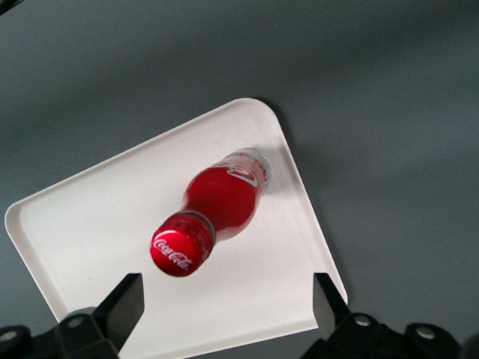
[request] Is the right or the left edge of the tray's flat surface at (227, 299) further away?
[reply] The left edge
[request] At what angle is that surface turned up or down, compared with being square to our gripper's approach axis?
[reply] 6° down
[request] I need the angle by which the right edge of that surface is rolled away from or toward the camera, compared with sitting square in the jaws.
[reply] 9° toward the camera
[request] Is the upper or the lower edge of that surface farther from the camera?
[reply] The lower edge
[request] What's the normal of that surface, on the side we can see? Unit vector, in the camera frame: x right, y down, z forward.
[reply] [-0.17, 0.23, -0.96]
